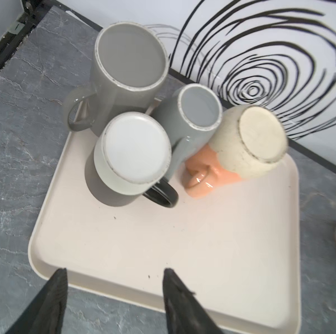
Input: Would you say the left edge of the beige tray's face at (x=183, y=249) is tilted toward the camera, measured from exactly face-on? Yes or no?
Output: yes
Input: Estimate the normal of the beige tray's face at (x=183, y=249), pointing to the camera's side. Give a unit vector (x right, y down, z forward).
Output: x=0.44, y=-0.25, z=-0.86
